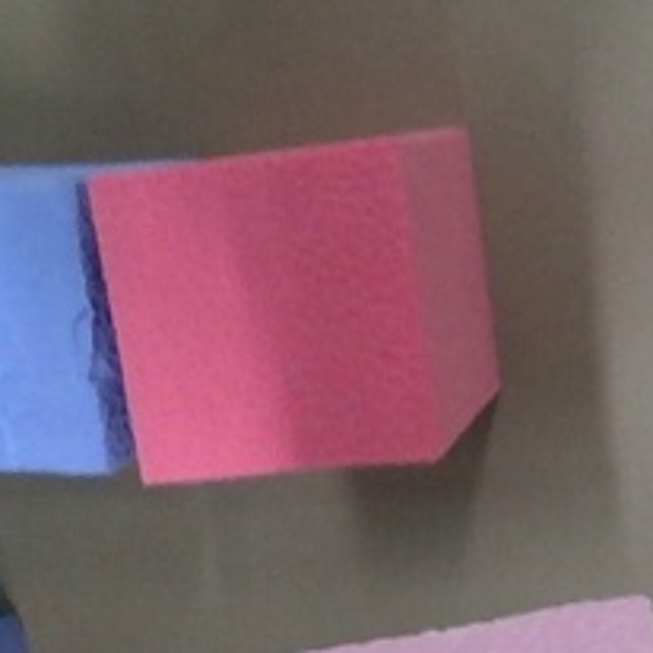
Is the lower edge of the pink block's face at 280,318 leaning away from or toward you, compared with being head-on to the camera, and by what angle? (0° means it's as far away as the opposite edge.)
10° away from me.
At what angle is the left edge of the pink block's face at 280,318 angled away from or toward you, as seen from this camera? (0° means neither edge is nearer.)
22° away from me.
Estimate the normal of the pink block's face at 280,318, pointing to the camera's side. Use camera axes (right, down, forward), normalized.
(-0.34, 0.17, -0.93)
